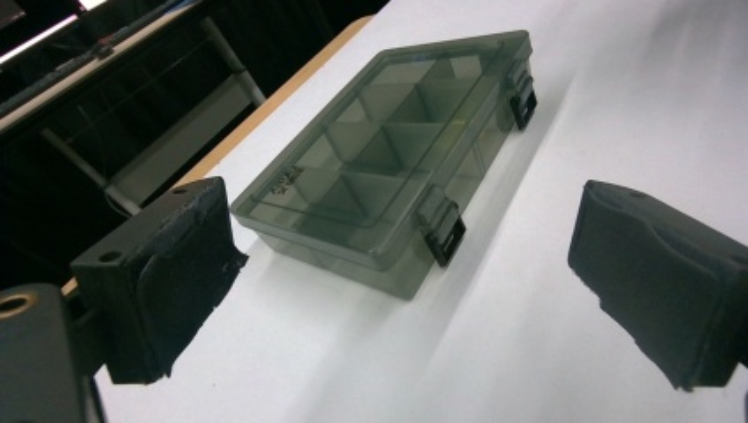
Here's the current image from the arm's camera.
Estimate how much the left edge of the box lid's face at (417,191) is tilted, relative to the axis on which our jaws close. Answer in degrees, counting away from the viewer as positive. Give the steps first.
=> Normal (right, down, forward): (-0.42, -0.68, -0.60)
Line between the fingertips: (1.00, 0.01, 0.00)
Result: 25
